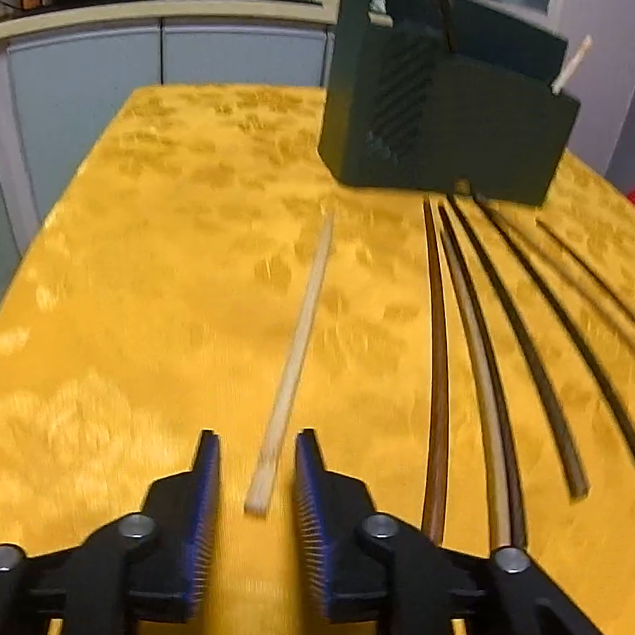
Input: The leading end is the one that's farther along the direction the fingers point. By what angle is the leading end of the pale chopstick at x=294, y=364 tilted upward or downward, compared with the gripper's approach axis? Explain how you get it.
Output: Ends: upper x=332, y=213; lower x=252, y=514
Axis, lower to upper (right, down, forward): [0.15, -0.65, 0.74]
Fingers: [-0.16, -0.21, 0.96]
Result: Upward by 31 degrees.
